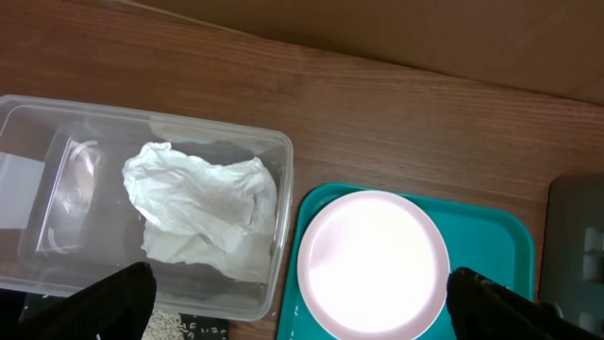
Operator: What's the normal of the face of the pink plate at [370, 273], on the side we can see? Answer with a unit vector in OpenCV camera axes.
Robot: x=0.01, y=-0.17, z=-0.99
